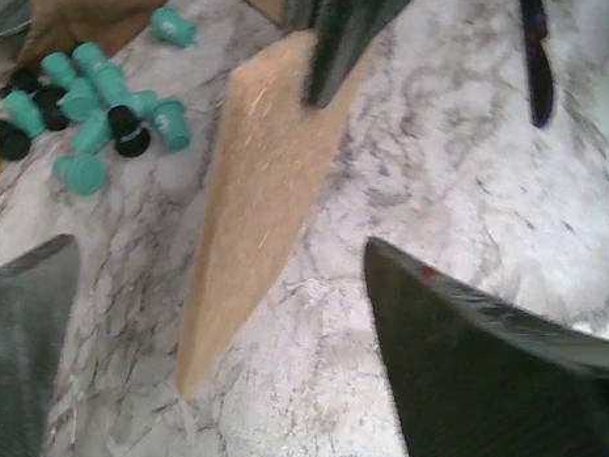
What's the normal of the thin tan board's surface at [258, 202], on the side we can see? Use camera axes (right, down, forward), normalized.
x=0.86, y=0.47, z=-0.20
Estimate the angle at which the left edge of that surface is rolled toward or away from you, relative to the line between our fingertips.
Toward by 55 degrees.
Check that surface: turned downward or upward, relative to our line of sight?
Down.
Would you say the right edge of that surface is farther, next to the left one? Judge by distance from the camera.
Yes.
